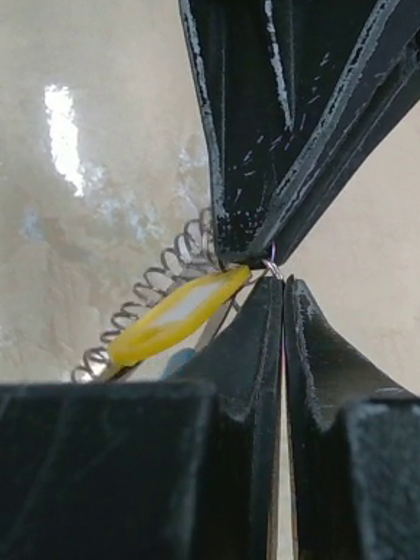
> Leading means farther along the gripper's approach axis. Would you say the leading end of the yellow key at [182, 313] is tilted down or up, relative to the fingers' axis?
Down
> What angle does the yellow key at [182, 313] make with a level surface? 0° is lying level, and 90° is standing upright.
21 degrees
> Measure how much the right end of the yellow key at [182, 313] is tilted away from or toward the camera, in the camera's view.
40 degrees away
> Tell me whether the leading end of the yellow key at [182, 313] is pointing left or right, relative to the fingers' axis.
Right
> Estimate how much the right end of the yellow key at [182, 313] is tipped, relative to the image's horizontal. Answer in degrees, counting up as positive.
33
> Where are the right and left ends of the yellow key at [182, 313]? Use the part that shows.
[249, 269] and [110, 359]
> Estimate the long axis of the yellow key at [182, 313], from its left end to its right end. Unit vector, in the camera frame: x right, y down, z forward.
[0.62, -0.38, 0.68]
